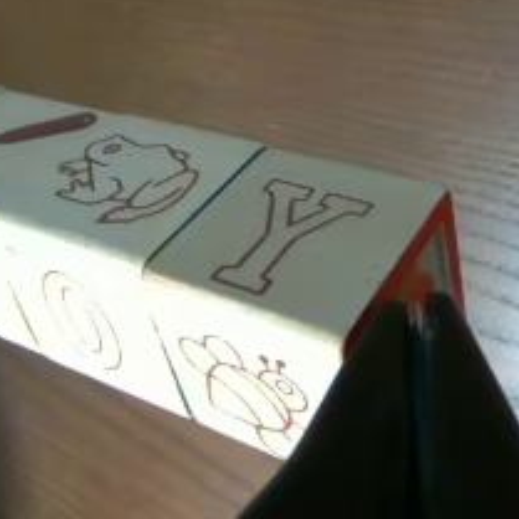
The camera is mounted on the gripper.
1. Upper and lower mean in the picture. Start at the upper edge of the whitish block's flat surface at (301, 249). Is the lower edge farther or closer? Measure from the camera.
Closer.
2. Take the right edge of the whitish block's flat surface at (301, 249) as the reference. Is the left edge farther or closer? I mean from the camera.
Farther.
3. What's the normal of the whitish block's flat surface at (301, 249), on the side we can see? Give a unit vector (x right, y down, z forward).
(-0.17, -0.72, -0.67)
